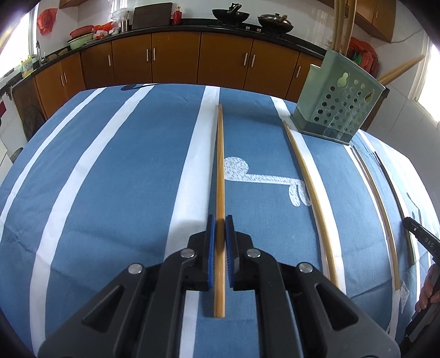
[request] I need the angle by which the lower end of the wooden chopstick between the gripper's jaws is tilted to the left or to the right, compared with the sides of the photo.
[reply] 0°
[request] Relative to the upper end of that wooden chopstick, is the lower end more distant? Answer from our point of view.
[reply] no
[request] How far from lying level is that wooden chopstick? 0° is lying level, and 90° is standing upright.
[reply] 1°
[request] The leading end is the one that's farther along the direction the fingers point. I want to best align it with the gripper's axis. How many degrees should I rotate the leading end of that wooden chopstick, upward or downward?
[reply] turn it 36° down
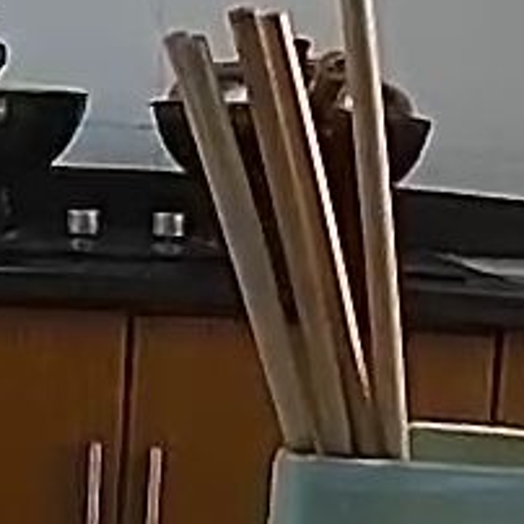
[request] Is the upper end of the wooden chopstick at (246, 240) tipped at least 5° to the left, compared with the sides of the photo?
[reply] yes
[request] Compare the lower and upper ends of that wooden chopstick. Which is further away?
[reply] lower
